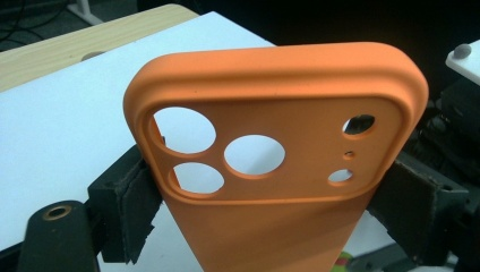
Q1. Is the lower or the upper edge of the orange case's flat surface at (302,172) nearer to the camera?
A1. the upper edge

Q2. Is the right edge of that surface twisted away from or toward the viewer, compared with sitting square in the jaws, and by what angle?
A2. toward the viewer by 2 deg

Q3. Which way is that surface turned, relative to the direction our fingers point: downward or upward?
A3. downward

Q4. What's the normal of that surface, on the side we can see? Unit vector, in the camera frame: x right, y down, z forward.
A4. x=-0.04, y=0.65, z=-0.76

